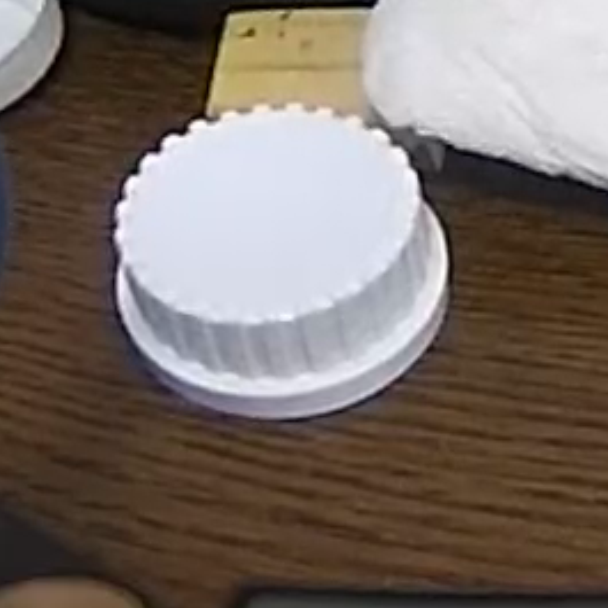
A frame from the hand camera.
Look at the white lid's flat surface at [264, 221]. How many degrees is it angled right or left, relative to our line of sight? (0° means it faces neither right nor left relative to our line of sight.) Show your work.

Normal (right, down, forward): x=-0.14, y=-0.62, z=-0.77
Result: left by 12 degrees

